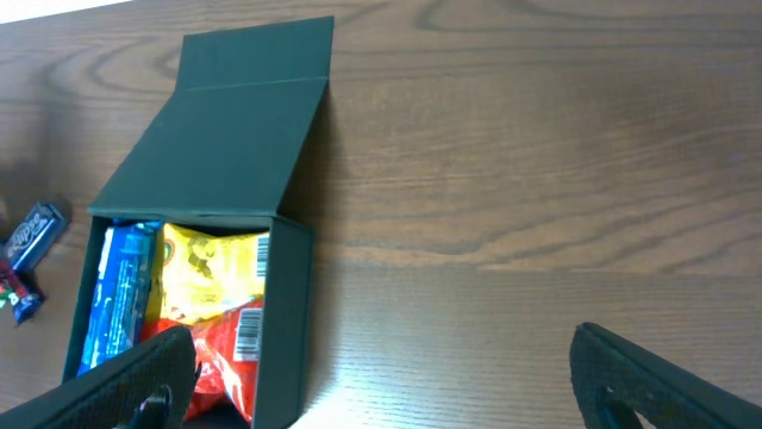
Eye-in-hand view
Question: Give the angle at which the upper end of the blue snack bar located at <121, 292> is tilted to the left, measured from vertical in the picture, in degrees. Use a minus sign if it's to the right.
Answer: -11

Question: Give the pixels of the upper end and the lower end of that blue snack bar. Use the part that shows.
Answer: <134, 219> and <106, 373>

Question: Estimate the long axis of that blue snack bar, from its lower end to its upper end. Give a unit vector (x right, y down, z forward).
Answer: [0.05, -0.98, 0.22]

